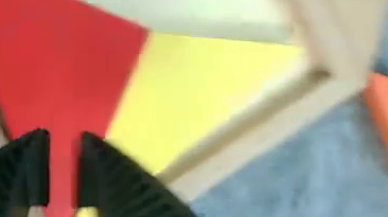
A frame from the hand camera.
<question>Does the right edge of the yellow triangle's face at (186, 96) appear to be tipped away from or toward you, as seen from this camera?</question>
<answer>away from me</answer>
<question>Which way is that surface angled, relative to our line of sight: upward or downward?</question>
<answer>downward</answer>
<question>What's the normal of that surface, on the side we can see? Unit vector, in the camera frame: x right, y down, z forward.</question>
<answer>x=0.40, y=0.19, z=-0.90</answer>
